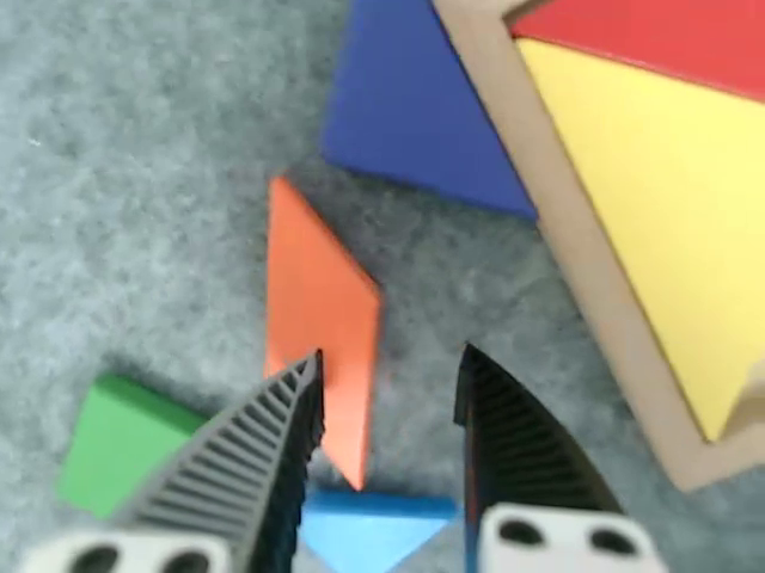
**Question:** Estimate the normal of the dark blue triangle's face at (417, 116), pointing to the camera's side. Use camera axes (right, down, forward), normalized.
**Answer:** x=-0.02, y=0.27, z=-0.96

